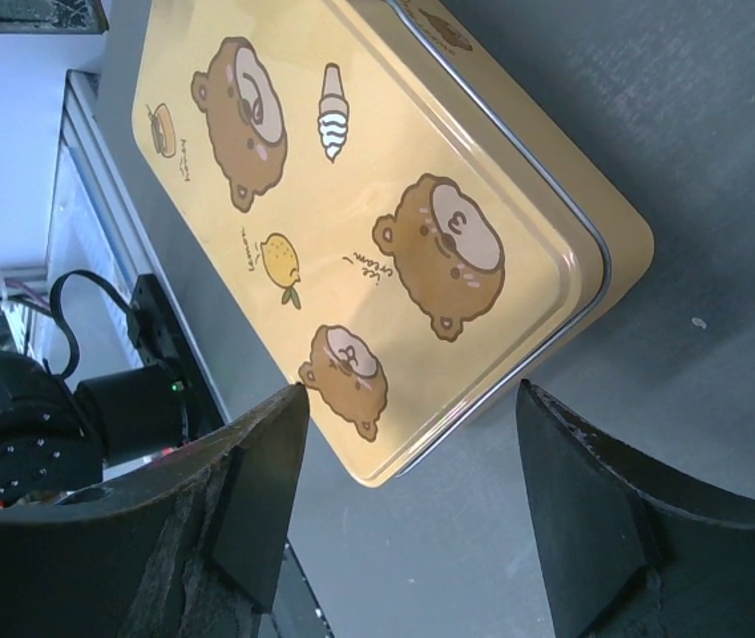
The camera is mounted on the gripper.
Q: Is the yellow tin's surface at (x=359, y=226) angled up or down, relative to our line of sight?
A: down
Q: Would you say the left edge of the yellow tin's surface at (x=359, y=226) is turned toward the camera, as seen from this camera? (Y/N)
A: N
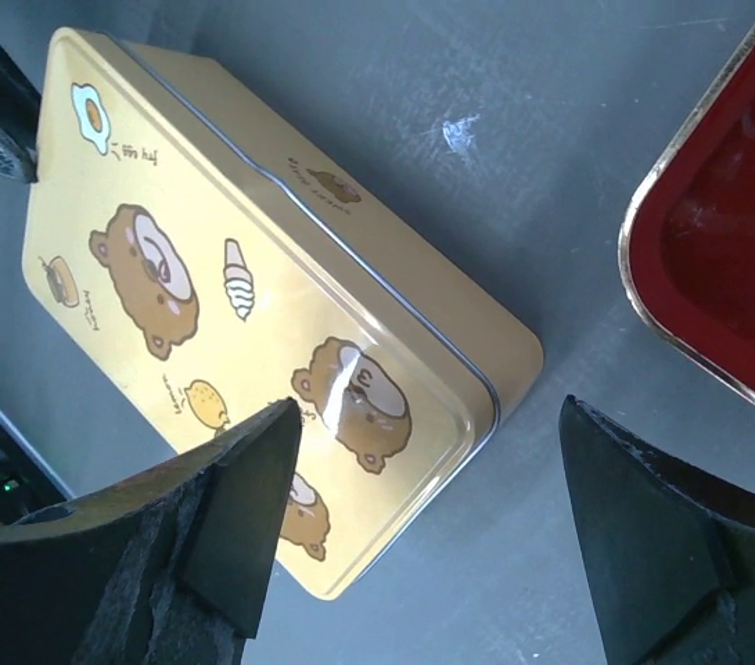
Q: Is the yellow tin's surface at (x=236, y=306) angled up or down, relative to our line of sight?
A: down
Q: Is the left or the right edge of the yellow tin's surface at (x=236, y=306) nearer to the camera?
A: the right edge
